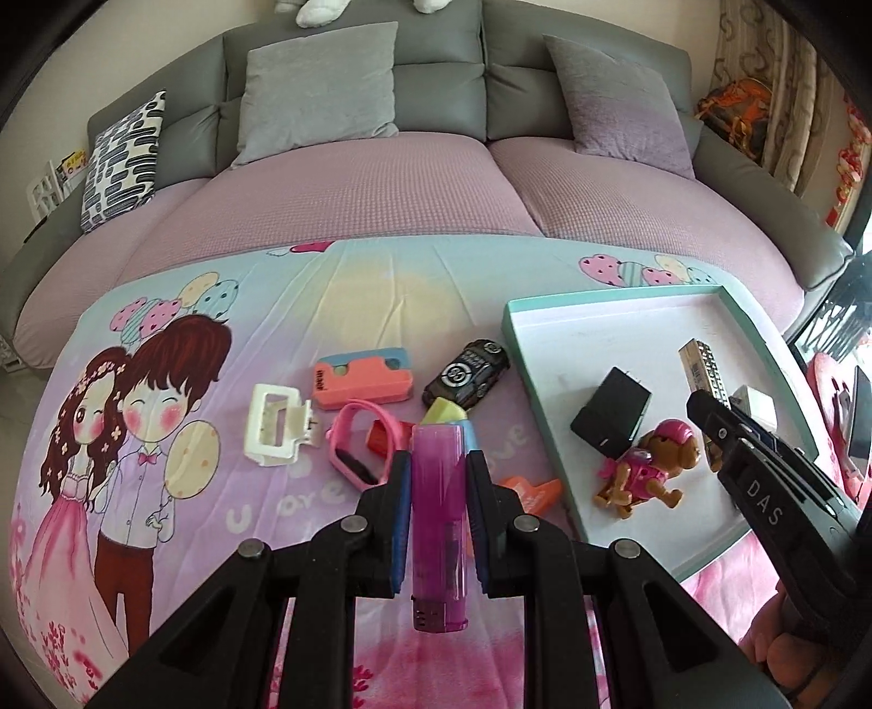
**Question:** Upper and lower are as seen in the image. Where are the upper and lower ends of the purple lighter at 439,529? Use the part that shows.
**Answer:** 439,424 and 438,632

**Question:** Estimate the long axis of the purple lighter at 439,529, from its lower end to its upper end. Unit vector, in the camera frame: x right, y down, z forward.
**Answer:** (0.01, -0.96, 0.26)

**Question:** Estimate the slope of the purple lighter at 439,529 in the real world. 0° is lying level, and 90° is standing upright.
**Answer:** 22 degrees

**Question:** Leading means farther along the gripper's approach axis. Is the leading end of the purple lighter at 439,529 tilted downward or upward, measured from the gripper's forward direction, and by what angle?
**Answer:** 63 degrees up

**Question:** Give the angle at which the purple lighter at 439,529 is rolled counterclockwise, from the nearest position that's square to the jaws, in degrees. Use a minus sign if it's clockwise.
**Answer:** 0

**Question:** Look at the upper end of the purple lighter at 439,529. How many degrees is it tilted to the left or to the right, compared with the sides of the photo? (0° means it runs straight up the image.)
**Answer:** 0 degrees

